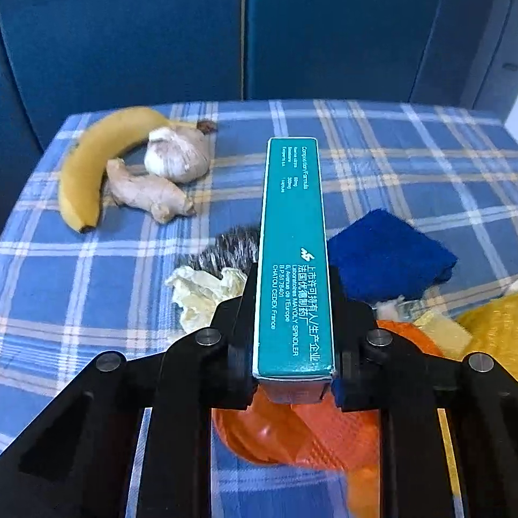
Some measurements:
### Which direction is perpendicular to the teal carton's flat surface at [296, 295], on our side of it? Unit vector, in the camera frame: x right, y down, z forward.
x=-0.07, y=-0.51, z=-0.86

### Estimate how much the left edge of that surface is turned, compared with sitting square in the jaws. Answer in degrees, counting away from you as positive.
0

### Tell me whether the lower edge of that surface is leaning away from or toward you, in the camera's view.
toward me

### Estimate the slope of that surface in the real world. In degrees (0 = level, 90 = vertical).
4 deg

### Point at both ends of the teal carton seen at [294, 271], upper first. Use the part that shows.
[296, 137] and [293, 403]

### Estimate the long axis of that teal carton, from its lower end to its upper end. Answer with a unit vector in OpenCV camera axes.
x=0.08, y=-0.86, z=0.51

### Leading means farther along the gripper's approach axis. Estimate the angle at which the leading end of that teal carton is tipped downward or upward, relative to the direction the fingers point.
31 deg upward

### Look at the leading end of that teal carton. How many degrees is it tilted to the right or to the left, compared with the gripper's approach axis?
1 deg to the right

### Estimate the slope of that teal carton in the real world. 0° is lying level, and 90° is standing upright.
1 deg

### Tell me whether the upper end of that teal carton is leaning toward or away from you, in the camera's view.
away from me

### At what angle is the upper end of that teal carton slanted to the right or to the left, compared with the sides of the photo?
1 deg to the right

